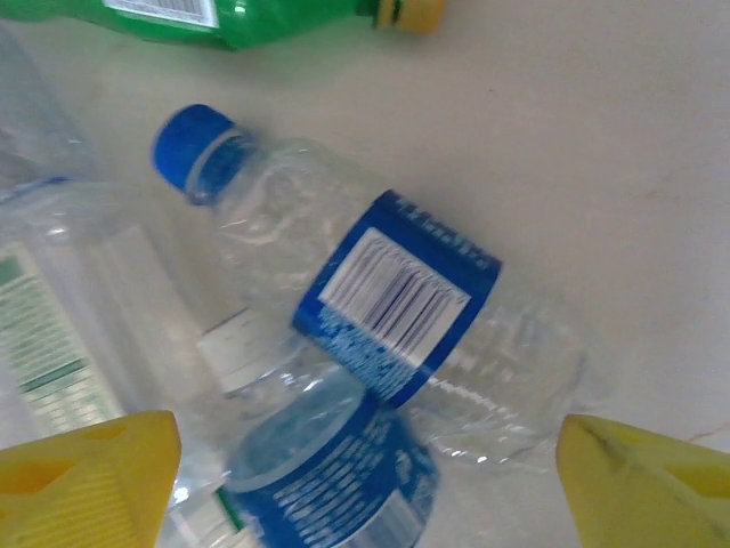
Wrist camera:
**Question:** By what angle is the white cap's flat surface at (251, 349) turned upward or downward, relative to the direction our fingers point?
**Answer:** 8 degrees upward

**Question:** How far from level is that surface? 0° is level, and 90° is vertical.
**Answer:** 11 degrees

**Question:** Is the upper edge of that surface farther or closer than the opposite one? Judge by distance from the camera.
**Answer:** Closer

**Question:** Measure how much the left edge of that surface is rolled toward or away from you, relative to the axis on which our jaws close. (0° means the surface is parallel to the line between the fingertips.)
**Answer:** 0 degrees

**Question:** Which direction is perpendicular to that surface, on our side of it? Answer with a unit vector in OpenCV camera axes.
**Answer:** (-0.01, 0.31, -0.95)

